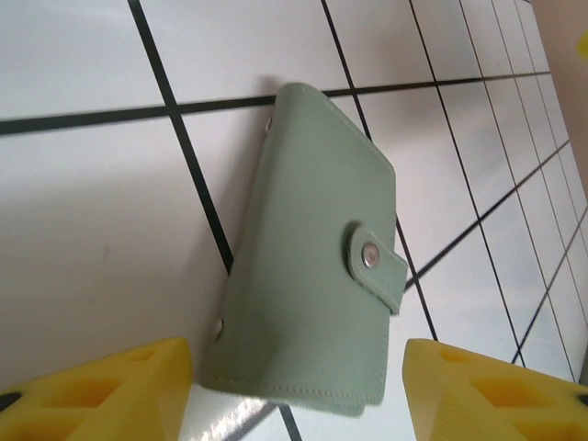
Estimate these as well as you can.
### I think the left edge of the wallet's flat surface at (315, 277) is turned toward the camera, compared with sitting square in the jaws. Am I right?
Yes

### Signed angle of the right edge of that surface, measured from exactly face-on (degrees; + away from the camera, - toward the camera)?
45

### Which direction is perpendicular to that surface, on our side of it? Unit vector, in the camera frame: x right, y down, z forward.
x=0.66, y=-0.16, z=-0.73

